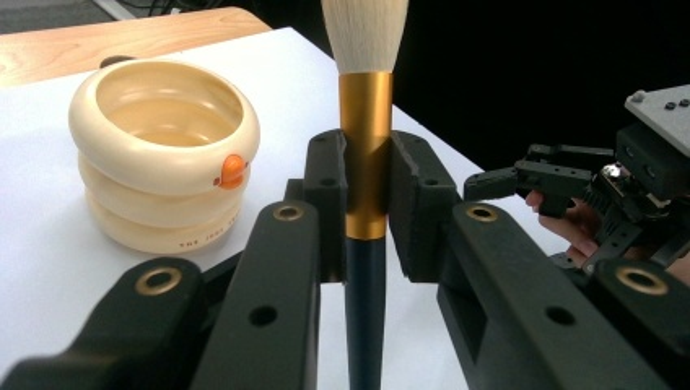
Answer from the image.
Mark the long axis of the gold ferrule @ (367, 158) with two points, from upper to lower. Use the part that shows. (364, 73) and (369, 239)
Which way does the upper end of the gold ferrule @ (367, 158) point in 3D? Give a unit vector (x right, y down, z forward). [-0.04, -0.98, -0.19]
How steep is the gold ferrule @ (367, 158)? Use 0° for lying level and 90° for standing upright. 46 degrees
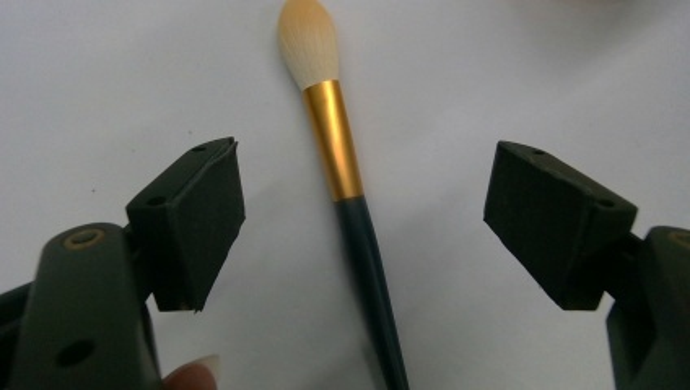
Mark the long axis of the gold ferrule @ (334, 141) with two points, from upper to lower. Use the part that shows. (319, 82) and (348, 198)
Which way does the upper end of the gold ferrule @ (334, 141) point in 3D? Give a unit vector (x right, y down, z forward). [-0.25, -0.97, 0.01]
